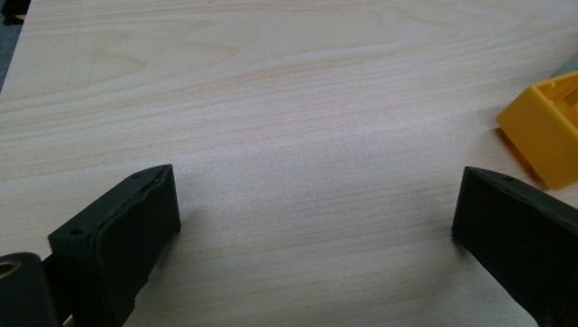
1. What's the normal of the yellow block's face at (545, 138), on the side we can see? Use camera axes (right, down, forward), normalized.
(-0.95, 0.26, -0.19)
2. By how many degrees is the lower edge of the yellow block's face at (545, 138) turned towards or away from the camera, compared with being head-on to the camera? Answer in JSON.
{"direction": "away", "degrees": 16}
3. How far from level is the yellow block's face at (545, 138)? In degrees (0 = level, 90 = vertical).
86 degrees
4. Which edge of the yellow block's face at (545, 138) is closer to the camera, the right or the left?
right
